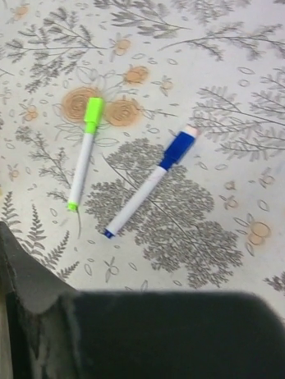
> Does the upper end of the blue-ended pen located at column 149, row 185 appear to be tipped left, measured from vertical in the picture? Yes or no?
no
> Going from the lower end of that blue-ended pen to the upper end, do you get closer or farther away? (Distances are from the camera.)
farther away
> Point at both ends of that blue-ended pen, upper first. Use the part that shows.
column 194, row 128 and column 107, row 237
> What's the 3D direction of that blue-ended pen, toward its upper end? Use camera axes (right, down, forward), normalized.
x=0.59, y=-0.80, z=0.12
